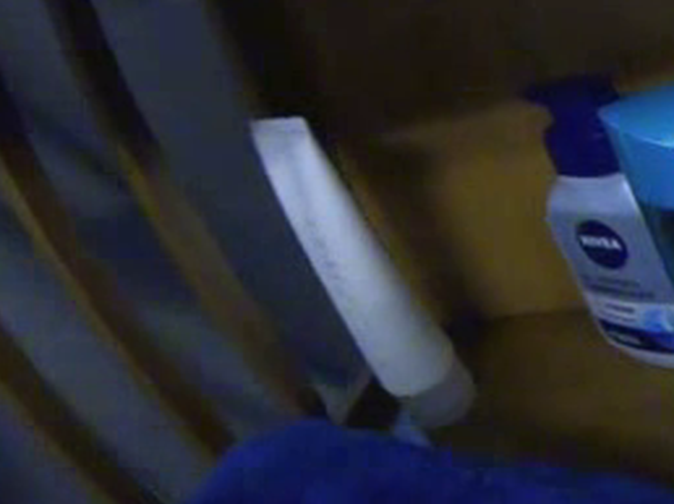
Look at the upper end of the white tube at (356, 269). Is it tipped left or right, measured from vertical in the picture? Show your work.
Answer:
Ends: upper (271, 112); lower (456, 421)
Result: left
